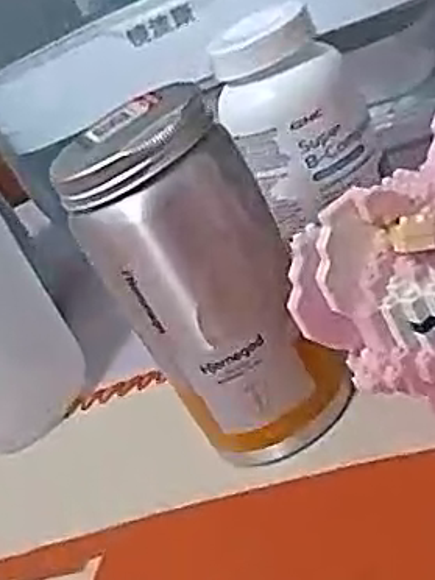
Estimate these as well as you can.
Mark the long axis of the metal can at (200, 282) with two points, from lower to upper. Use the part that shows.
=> (293, 453) and (114, 109)
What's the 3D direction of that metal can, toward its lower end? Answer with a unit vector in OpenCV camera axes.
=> x=0.44, y=0.81, z=0.38
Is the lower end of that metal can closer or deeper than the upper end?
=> deeper
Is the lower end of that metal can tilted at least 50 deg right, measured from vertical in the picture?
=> no
